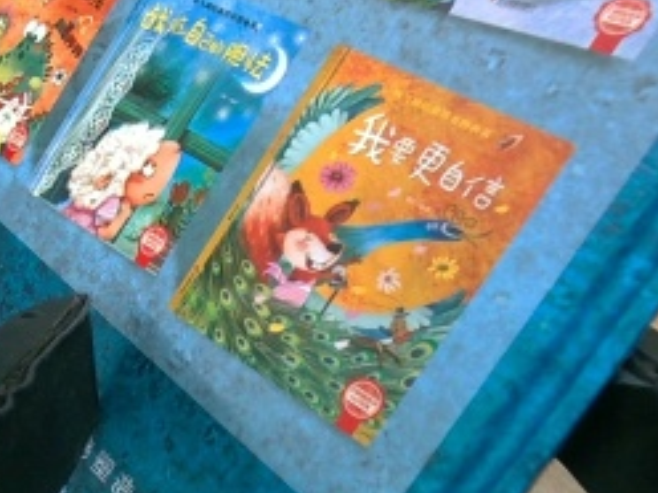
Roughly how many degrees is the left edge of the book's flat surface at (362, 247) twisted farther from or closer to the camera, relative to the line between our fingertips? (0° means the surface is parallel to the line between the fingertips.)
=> 25° farther from the camera.
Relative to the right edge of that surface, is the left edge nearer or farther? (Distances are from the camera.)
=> Farther.
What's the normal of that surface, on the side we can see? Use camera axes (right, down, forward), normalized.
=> x=-0.32, y=-0.22, z=-0.92
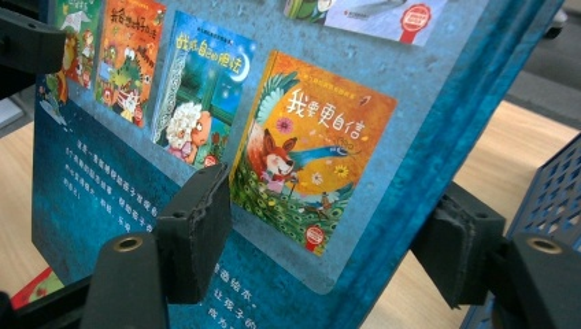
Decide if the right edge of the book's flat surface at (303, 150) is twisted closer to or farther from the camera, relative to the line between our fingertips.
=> Closer to the camera.
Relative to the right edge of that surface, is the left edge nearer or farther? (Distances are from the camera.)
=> Farther.
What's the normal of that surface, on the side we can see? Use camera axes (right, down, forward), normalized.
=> x=-0.49, y=0.09, z=-0.87
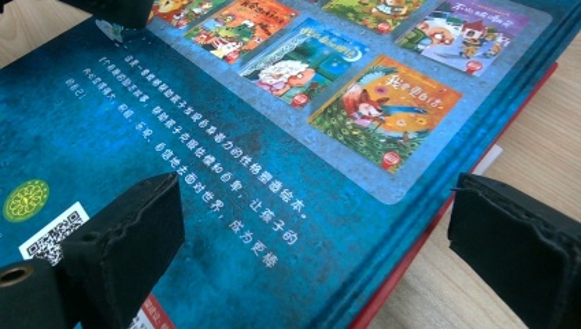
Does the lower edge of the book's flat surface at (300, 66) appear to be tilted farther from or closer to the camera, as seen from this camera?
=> Closer to the camera.
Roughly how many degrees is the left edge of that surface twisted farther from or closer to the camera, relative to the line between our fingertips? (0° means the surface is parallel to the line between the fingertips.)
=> 7° farther from the camera.
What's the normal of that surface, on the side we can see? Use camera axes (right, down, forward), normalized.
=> x=-0.11, y=-0.49, z=-0.87
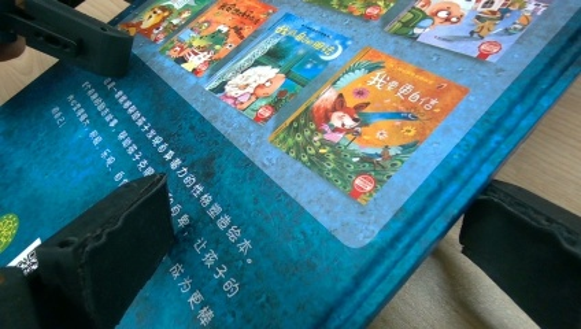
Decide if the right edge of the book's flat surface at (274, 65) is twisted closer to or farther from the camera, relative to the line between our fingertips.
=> Closer to the camera.
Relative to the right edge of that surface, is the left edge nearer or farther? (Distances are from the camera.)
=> Farther.
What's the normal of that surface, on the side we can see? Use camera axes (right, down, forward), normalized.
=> x=-0.26, y=-0.47, z=-0.84
